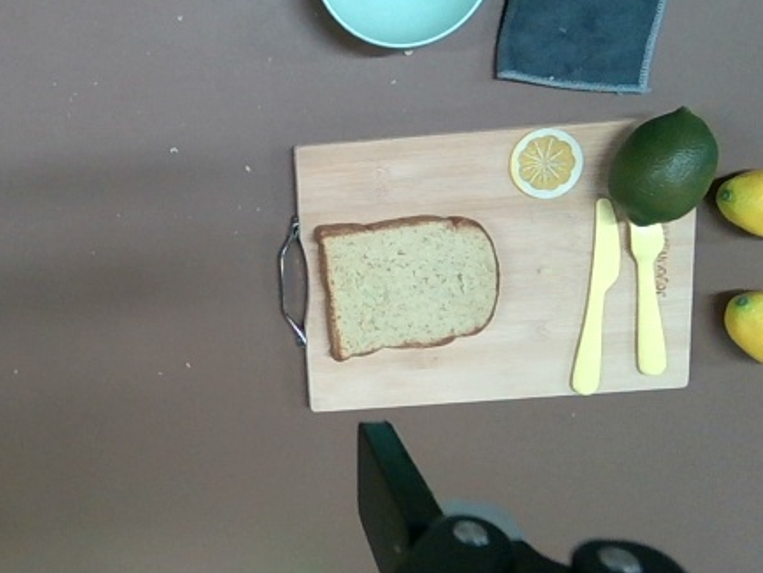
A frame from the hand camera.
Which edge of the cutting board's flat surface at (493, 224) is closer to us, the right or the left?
the left edge

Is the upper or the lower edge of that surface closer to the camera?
the upper edge

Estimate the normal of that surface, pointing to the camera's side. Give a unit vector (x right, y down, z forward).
[0.21, 0.31, -0.93]

